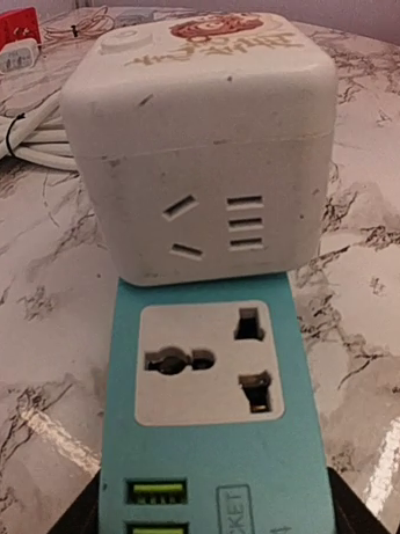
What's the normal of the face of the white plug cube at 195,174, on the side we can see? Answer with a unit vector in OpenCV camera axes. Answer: (0.06, 0.68, -0.73)
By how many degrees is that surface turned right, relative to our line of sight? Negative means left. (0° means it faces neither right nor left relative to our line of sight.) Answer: 3
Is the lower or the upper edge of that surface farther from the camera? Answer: Lower
